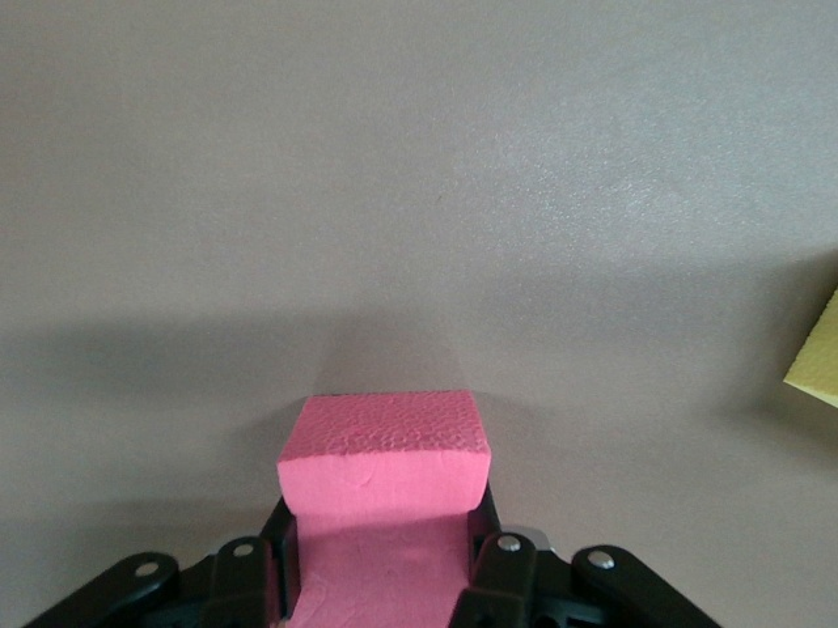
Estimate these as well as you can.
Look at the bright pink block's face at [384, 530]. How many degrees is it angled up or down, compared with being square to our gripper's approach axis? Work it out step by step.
Normal (right, down, forward): [0.02, 0.12, -0.99]
Fingers: [0.00, -0.11, 0.99]
Result: down by 1 deg
